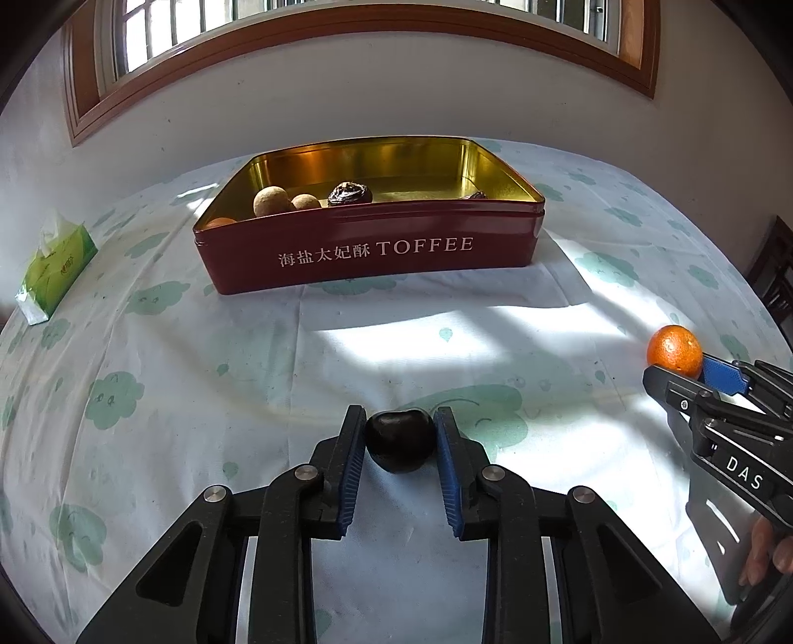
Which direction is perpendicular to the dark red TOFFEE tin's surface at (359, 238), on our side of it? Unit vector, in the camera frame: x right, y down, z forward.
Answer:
(0.12, 0.70, -0.70)
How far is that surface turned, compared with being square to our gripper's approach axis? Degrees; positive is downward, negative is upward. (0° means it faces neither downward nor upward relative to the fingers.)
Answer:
32
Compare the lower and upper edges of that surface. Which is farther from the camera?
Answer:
Lower
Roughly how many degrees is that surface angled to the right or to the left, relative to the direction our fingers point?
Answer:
Right by 8°
